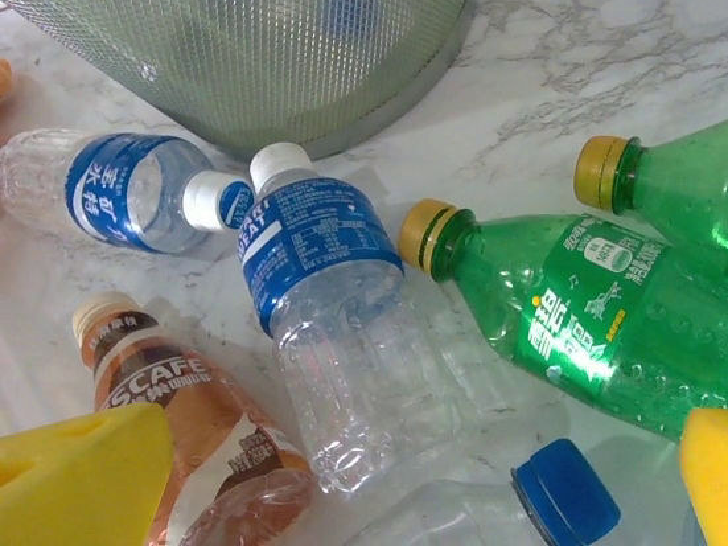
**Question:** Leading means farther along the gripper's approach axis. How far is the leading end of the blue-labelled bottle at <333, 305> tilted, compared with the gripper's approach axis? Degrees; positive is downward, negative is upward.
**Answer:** -36

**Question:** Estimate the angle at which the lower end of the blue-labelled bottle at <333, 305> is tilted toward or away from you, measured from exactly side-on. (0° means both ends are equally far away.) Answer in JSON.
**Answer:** {"direction": "toward", "degrees": 26}

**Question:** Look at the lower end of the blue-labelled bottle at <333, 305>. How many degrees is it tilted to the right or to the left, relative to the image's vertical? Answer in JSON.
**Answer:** {"direction": "right", "degrees": 20}

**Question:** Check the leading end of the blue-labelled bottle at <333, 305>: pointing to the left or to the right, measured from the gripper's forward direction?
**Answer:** Left.

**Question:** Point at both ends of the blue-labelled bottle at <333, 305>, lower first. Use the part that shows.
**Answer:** <394, 473> and <275, 144>

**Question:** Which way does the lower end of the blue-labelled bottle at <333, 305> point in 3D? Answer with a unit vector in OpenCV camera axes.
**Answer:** x=0.34, y=0.84, z=-0.43

